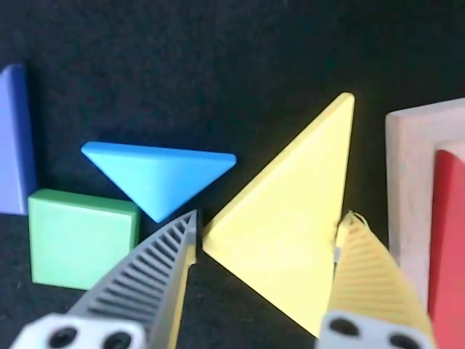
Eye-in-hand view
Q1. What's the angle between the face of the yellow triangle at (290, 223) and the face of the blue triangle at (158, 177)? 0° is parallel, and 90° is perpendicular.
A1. 1 degree

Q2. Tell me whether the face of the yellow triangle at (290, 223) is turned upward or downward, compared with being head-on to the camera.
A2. Downward

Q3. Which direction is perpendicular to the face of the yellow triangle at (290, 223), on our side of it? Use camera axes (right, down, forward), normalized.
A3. [0.02, 0.39, -0.92]

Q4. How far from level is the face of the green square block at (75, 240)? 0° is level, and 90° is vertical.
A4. 2 degrees

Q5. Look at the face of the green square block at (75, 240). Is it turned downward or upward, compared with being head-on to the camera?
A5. Downward

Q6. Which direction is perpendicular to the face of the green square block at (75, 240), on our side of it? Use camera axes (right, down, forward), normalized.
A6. [-0.01, 0.35, -0.94]

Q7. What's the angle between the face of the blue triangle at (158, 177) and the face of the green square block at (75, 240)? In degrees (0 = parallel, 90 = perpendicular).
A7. 3 degrees

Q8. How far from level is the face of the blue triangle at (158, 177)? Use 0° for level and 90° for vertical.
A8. 1 degree

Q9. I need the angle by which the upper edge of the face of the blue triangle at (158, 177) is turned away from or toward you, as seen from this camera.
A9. 24 degrees toward me

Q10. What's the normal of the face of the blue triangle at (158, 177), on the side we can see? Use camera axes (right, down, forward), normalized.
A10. [0.01, 0.39, -0.92]

